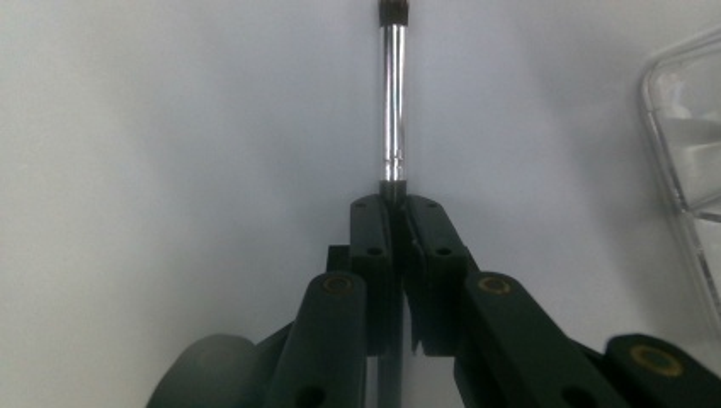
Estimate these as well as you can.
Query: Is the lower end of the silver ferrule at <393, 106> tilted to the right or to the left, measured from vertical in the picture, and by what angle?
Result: 0 degrees
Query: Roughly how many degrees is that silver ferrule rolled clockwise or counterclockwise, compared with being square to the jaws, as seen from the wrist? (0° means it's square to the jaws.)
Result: 2 degrees counterclockwise
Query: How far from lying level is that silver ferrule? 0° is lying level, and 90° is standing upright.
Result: 0 degrees
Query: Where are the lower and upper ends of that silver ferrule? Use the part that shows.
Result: <394, 180> and <393, 24>
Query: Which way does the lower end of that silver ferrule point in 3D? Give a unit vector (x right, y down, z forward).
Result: [0.02, 0.99, 0.15]
